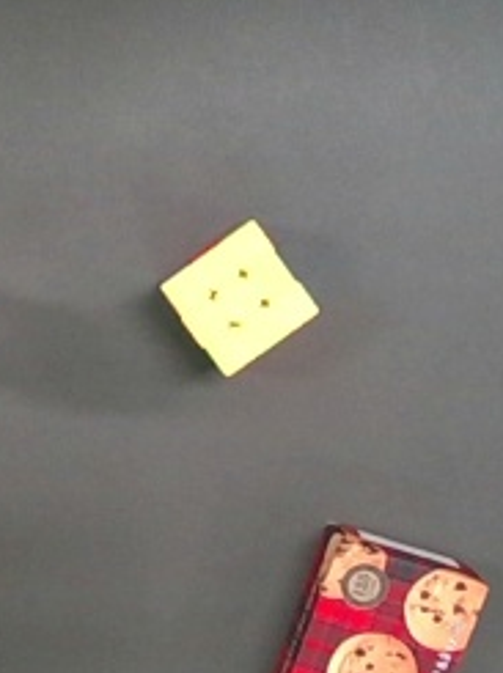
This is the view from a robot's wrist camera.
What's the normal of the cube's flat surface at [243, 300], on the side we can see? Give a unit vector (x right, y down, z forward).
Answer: x=0.08, y=0.09, z=-0.99
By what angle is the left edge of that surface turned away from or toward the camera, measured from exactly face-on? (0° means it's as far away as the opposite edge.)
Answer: 4° toward the camera.
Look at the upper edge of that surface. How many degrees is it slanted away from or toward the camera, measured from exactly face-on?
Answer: 3° toward the camera.
